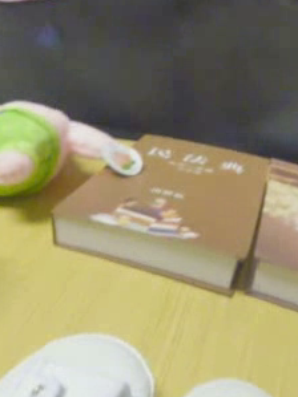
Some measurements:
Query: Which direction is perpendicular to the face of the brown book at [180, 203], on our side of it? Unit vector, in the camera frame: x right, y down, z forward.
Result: (0.05, -0.89, -0.46)
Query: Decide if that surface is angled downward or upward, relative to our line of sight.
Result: upward
